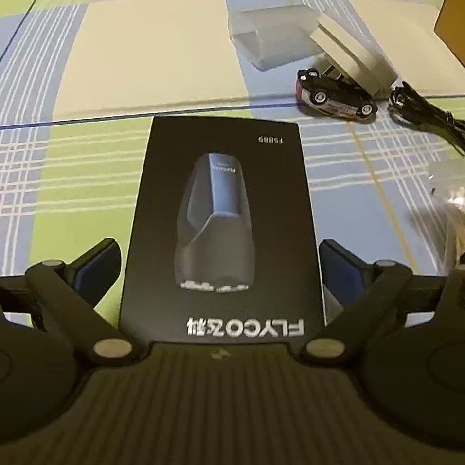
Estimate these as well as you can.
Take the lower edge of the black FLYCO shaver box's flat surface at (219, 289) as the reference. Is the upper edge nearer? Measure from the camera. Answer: No.
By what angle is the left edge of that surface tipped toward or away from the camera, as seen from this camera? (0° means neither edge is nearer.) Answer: 2 deg toward.
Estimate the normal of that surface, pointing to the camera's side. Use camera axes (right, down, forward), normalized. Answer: (0.07, -0.47, -0.88)
